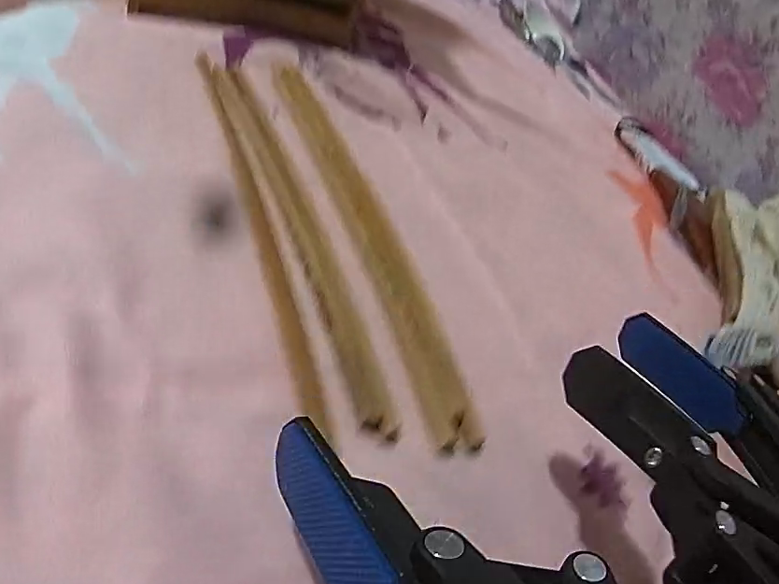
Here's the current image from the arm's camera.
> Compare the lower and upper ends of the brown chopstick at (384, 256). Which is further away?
Upper
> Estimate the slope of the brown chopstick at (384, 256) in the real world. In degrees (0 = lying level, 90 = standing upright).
1 degree
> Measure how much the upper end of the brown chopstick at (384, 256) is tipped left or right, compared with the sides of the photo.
Left by 25 degrees
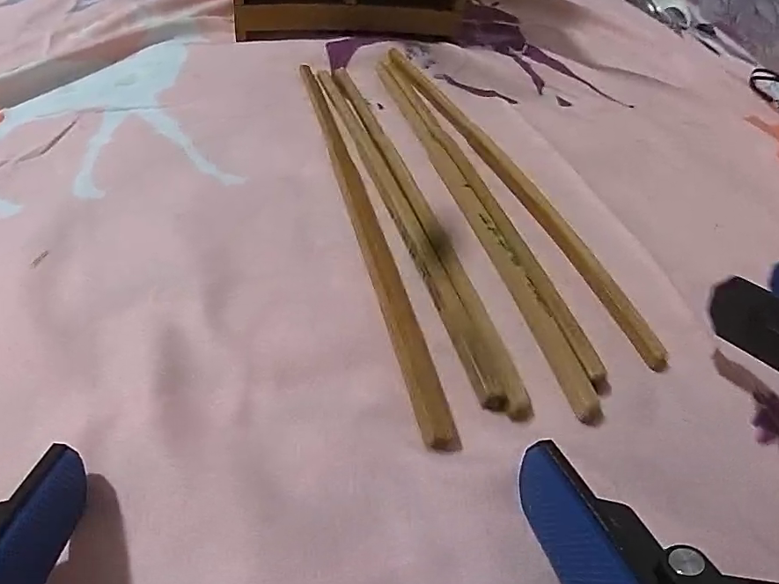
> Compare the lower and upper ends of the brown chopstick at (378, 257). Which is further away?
Upper
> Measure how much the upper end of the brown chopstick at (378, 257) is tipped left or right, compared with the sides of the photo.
Left by 20 degrees
